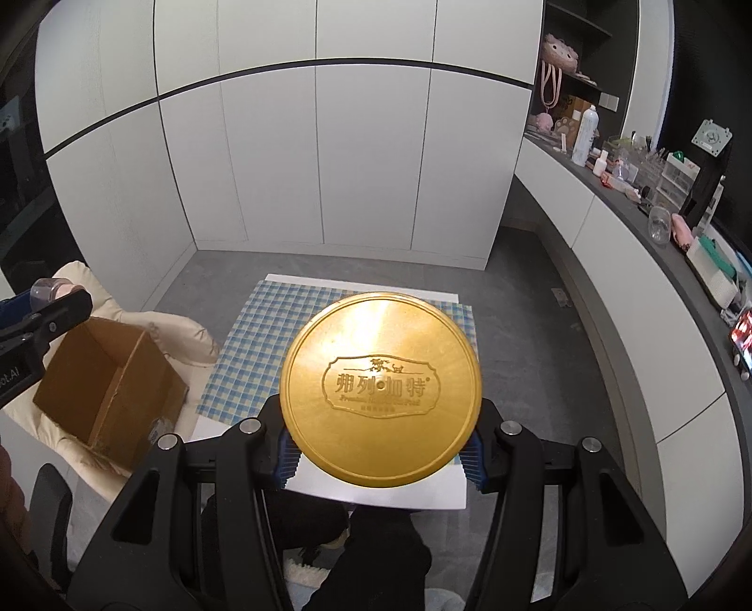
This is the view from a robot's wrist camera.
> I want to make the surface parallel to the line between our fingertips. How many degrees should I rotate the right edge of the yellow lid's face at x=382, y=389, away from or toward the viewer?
0°
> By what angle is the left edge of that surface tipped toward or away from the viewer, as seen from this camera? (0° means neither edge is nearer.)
1° toward the viewer
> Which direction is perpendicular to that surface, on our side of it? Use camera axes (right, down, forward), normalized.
[0.00, -0.36, -0.93]
